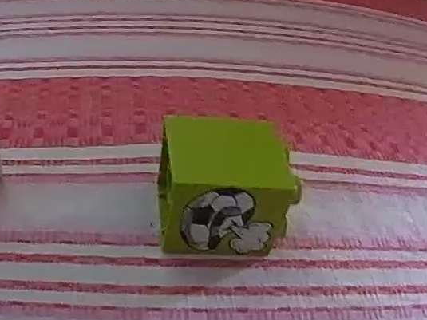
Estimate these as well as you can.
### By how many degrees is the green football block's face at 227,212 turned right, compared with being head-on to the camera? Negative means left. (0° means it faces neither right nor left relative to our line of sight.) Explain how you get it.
Normal (right, down, forward): x=0.15, y=0.62, z=-0.77
Result: 12

